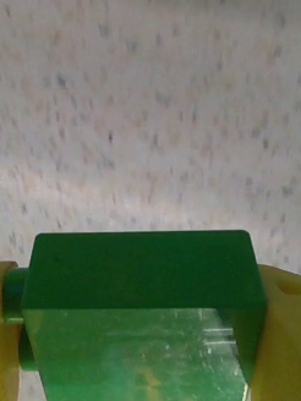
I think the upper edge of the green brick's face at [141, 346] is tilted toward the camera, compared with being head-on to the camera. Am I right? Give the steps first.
Normal (right, down, forward): x=0.01, y=0.64, z=-0.77
Result: Yes.
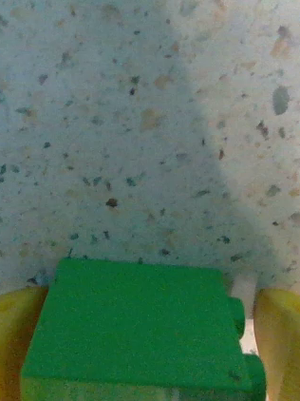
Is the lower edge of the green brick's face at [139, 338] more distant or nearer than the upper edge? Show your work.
Normal (right, down, forward): x=0.08, y=-0.88, z=-0.47
Result: Nearer.
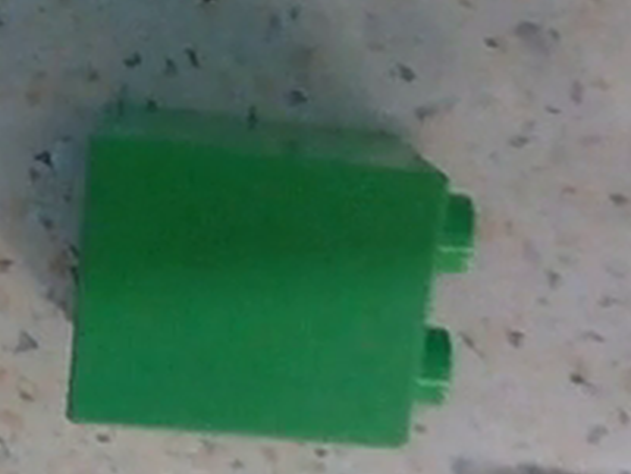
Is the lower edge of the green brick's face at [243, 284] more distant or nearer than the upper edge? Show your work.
Normal (right, down, forward): x=0.11, y=0.20, z=-0.97
Result: More distant.
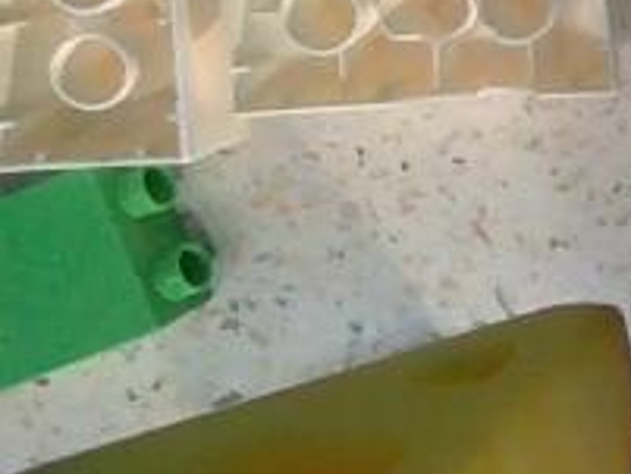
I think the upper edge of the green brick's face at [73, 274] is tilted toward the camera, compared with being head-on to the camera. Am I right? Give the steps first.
Normal (right, down, forward): x=-0.43, y=0.31, z=-0.85
Result: Yes.
